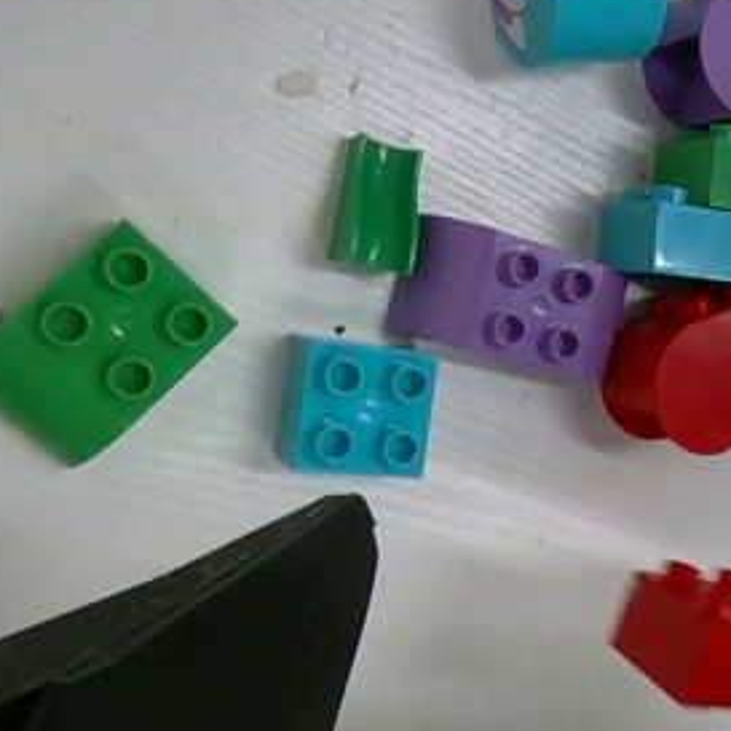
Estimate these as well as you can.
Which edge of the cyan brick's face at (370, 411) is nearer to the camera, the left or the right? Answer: the left edge
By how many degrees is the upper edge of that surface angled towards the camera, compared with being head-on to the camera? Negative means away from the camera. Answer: 7
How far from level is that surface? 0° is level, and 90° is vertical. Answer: 3°
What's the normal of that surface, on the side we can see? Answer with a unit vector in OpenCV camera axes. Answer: [0.22, 0.08, -0.97]
